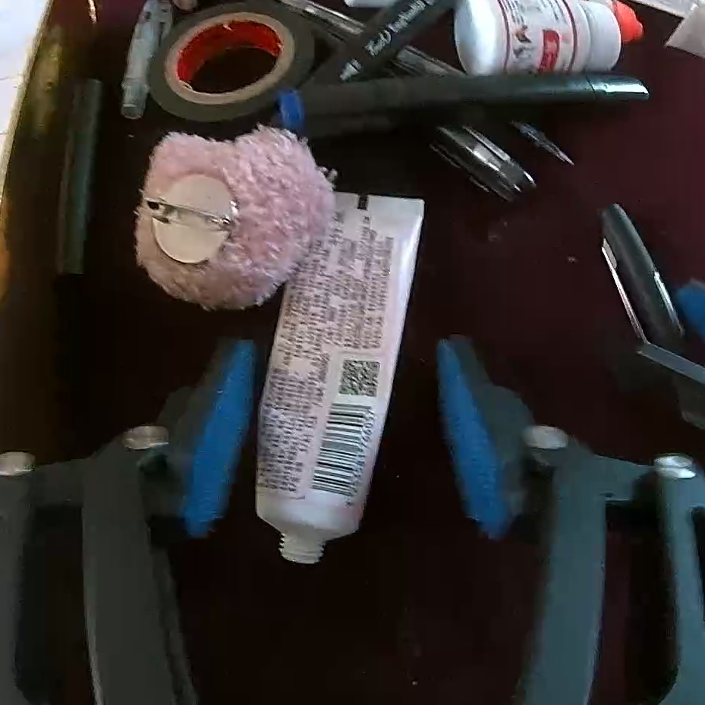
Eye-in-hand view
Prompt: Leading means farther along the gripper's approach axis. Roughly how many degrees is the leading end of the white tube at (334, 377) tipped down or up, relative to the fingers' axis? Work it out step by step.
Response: Ends: upper (376, 190); lower (289, 560)
Axis, lower to upper (right, down, forward): [0.21, -0.96, 0.20]
Fingers: [-0.04, -0.51, 0.86]
Result: 49 degrees up

